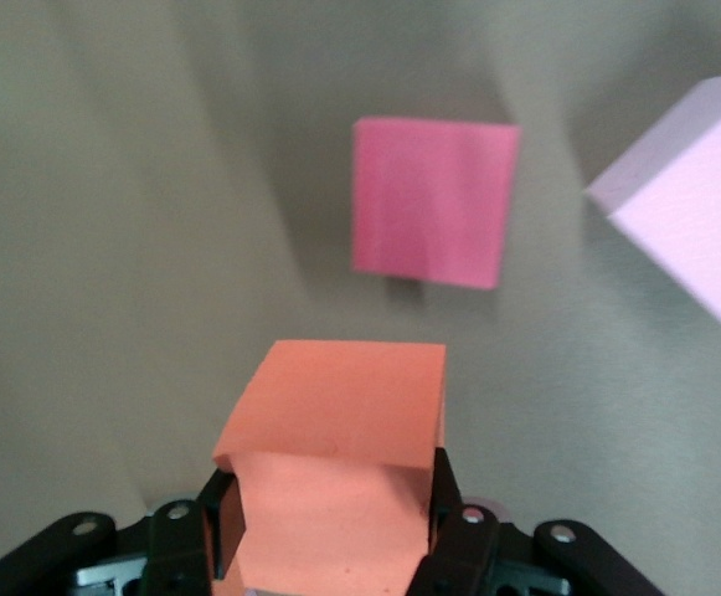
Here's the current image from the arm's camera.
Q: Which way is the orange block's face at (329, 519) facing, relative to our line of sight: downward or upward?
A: Downward.
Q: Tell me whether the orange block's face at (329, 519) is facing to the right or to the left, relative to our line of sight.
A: To the left.
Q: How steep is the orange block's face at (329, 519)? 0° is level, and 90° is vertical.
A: 8°.
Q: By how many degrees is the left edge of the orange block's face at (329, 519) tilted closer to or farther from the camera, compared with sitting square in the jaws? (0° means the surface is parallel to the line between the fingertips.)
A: 10° farther from the camera.
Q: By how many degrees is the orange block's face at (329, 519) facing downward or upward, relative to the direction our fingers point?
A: 19° downward.
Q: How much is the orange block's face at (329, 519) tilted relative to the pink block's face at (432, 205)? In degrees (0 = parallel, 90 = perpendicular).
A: 7°.
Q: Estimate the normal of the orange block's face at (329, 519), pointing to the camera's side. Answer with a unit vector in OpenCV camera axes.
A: (-0.18, 0.40, -0.90)
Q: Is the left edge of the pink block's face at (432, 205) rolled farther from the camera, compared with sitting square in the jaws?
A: Yes.
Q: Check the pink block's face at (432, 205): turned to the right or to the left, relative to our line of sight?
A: To the left.
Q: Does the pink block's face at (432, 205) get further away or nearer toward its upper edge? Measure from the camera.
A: Nearer.
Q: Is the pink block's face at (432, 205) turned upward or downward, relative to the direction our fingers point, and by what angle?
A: 16° downward.
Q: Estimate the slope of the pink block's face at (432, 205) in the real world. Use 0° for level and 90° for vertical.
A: 0°.
